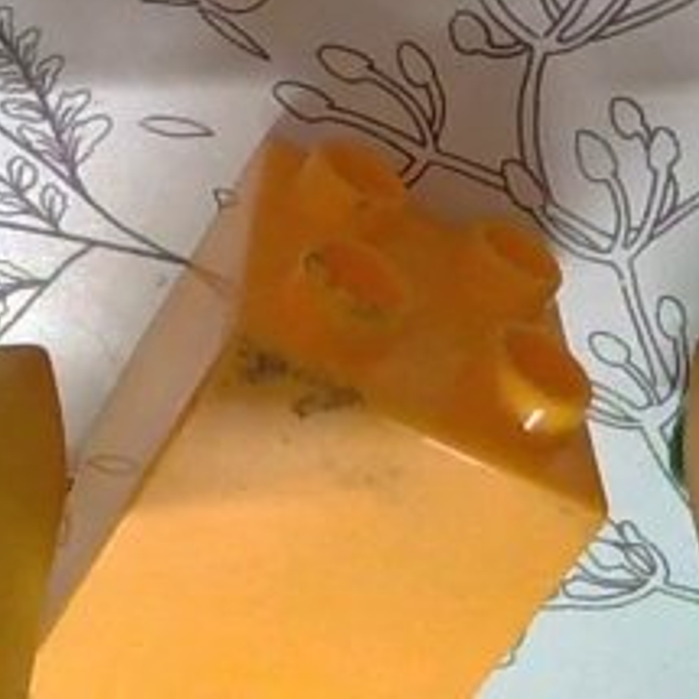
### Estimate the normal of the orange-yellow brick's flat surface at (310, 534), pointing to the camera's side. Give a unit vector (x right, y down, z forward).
[-0.02, 0.65, -0.76]

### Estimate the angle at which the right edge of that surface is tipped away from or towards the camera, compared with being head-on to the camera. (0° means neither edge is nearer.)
towards by 3°

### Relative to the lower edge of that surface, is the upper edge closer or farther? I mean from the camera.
closer

